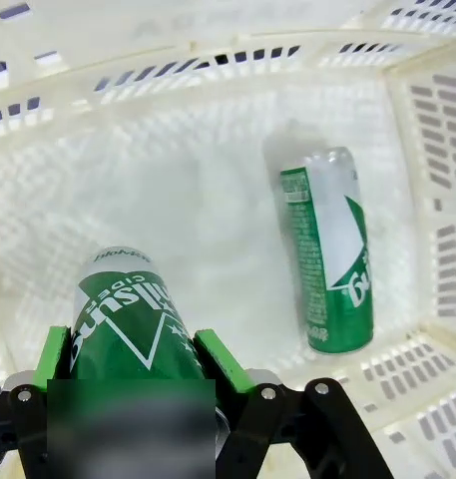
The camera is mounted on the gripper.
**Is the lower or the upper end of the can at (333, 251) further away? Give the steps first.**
Ends: upper (315, 151); lower (341, 352)
Axis, lower to upper (right, down, forward): x=-0.20, y=-0.97, z=-0.15
Result: the lower end

